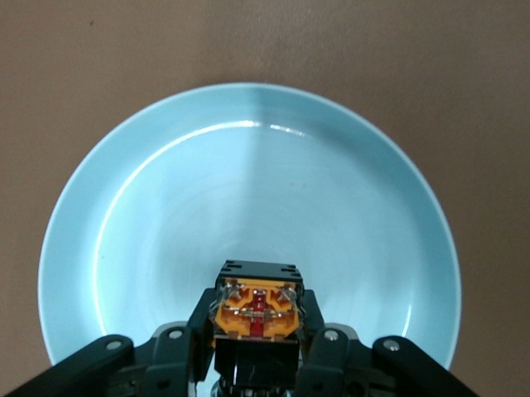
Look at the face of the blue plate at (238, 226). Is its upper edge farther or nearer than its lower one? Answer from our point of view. nearer
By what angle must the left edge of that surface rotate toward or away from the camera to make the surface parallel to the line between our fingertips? turn it toward the camera by 1°
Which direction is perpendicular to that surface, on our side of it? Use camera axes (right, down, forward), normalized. x=-0.07, y=0.08, z=-0.99
